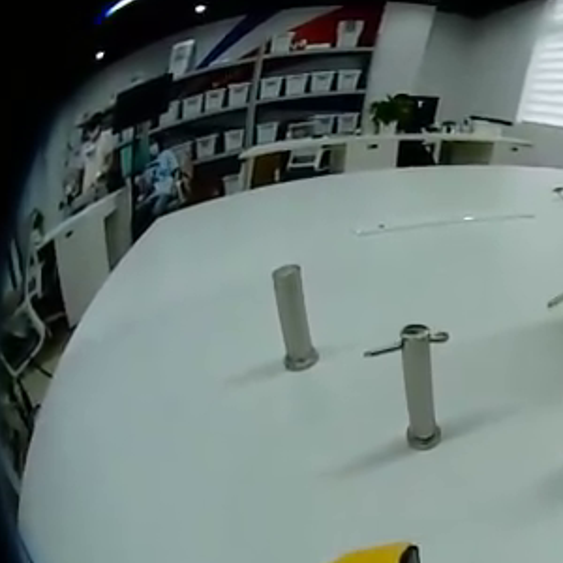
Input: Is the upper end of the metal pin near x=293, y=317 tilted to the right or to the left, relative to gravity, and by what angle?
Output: 0°
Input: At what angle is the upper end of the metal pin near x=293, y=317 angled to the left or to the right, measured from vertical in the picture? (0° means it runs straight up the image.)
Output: 10° to the left
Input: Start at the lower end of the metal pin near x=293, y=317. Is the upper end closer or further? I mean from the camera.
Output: closer
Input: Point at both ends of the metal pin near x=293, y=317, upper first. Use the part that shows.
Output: x=286, y=265 and x=303, y=369
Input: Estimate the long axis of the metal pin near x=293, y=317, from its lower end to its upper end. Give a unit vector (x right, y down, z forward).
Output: x=-0.18, y=-0.93, z=-0.33
